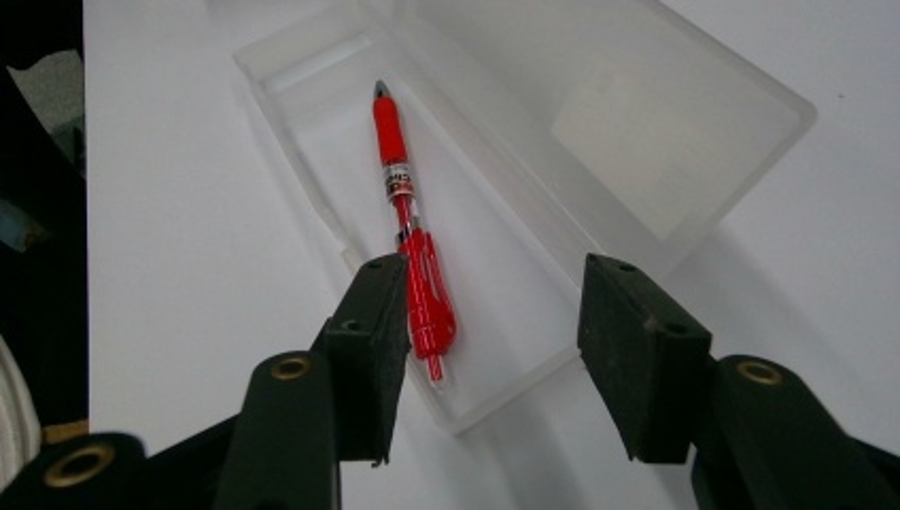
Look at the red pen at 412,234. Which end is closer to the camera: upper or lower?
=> The lower end.
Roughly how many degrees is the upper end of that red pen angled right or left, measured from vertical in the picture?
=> 13 degrees left.
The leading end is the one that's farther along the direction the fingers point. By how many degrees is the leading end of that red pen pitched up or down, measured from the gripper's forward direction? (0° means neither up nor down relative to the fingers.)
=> 43 degrees up.
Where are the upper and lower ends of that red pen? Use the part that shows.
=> 377,81 and 445,380
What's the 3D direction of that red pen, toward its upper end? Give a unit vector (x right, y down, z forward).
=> (-0.23, -0.86, 0.46)
